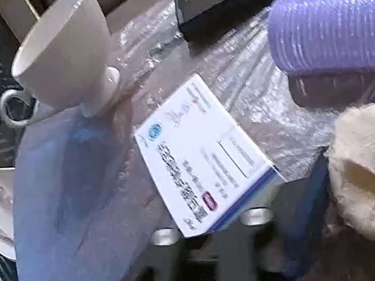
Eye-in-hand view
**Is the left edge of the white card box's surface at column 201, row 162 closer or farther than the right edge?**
farther

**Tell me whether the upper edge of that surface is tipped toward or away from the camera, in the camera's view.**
away

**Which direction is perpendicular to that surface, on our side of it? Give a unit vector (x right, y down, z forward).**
[-0.58, -0.47, -0.67]

